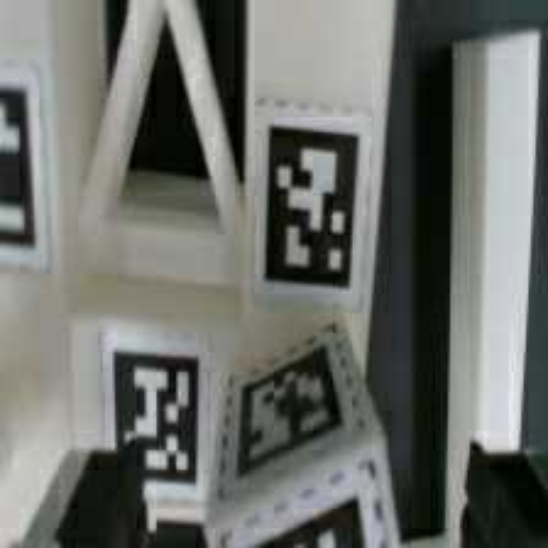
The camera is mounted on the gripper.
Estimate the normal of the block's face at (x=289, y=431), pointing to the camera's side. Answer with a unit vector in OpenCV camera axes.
x=-0.30, y=-0.90, z=-0.30
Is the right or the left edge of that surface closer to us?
the right edge
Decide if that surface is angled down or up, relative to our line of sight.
up
